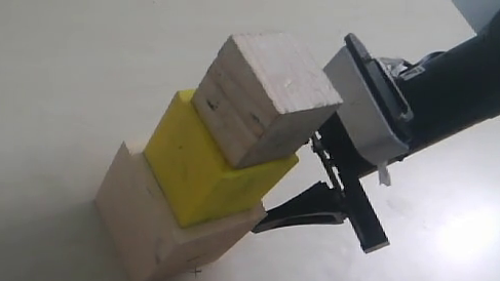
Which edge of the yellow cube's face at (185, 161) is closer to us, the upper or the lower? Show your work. Normal (right, down, forward): [-0.73, 0.09, -0.68]
Result: upper
